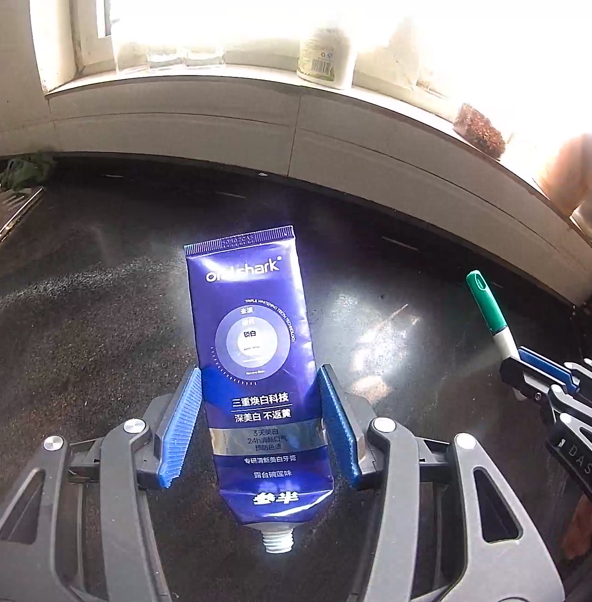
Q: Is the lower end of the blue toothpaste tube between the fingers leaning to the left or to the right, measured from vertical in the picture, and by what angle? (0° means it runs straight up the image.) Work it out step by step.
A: Ends: lower (287, 551); upper (234, 232)
Result: to the right by 9 degrees
